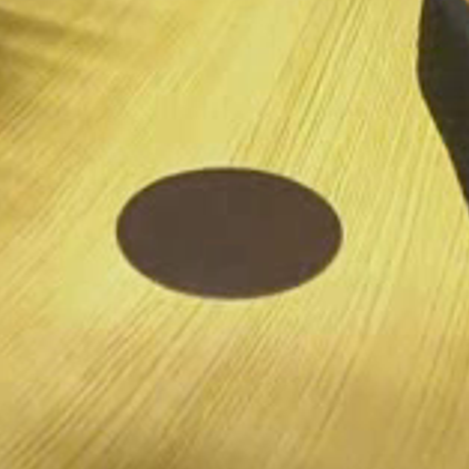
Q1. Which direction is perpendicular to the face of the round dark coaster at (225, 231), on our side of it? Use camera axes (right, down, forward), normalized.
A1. x=0.06, y=-0.59, z=-0.80

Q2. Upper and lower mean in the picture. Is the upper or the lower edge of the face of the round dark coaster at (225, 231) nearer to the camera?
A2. The lower edge.

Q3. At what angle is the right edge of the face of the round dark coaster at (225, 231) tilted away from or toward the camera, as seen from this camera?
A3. 4° away from the camera.

